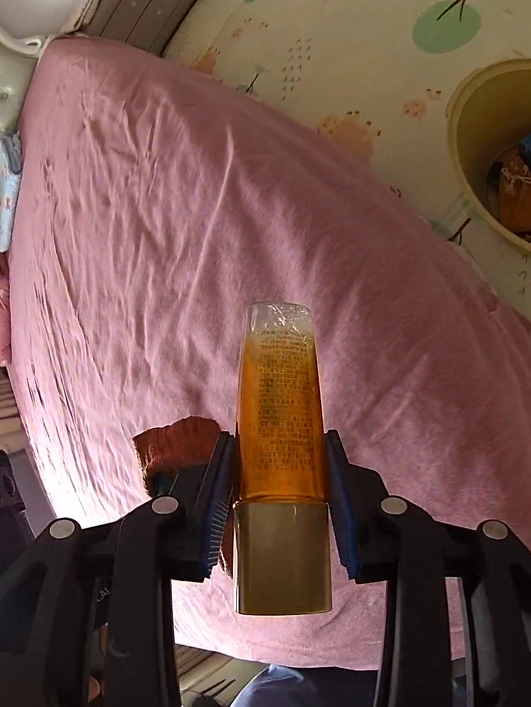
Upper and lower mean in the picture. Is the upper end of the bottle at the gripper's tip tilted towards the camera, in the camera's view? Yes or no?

no

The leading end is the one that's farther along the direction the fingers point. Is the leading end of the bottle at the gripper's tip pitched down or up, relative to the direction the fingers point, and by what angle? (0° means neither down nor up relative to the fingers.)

43 deg up

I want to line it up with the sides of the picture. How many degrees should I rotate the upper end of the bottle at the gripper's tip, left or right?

turn it 1 deg right

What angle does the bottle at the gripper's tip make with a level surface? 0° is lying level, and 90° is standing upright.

32 deg

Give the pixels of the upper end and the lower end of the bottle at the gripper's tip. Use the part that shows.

278,302 and 281,614

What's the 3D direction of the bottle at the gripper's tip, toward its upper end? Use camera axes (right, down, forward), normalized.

[0.01, -0.84, 0.54]

